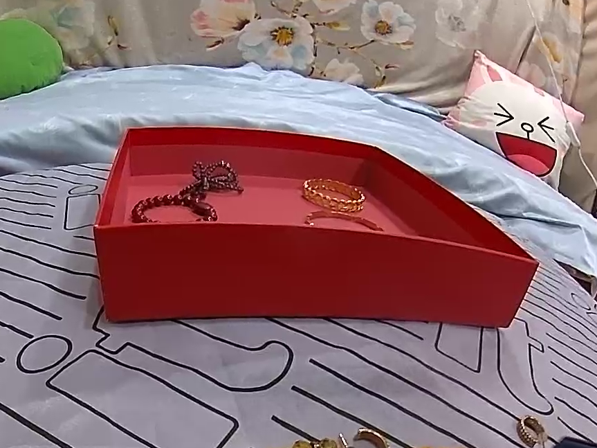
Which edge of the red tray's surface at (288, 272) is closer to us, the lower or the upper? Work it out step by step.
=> Normal (right, down, forward): x=0.27, y=0.44, z=-0.86
Result: upper
